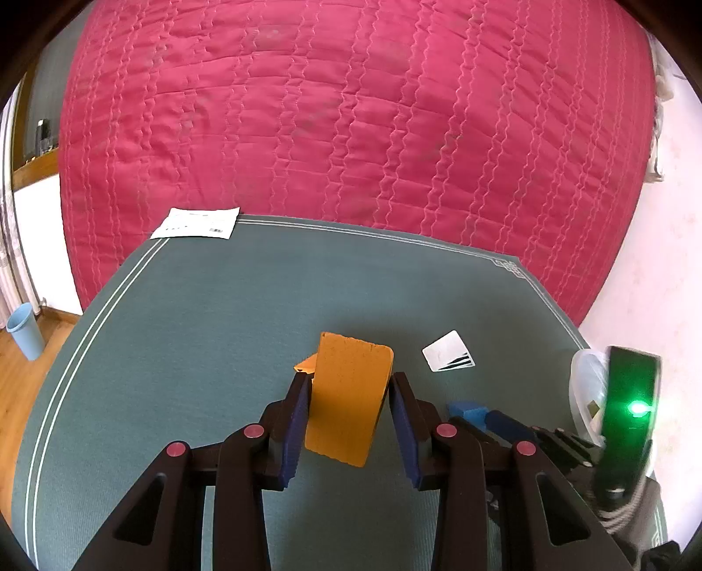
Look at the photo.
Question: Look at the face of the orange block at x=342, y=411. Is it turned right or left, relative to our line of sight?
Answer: Left.

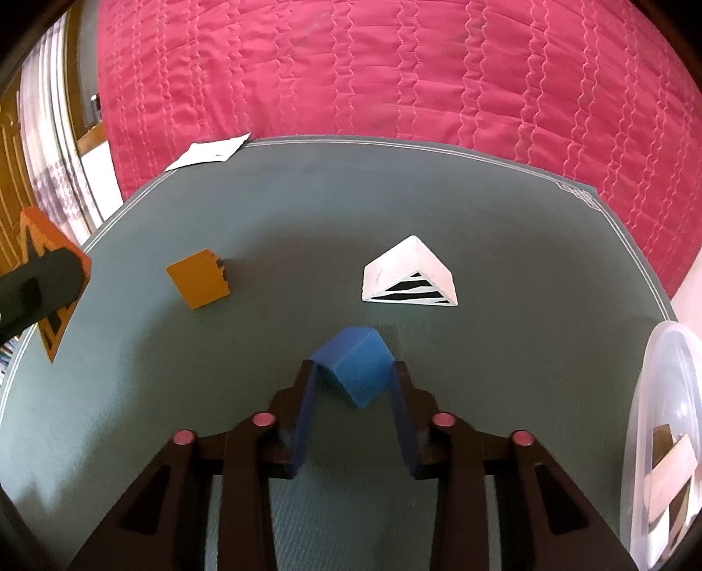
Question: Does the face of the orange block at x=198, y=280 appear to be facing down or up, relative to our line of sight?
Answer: Down.

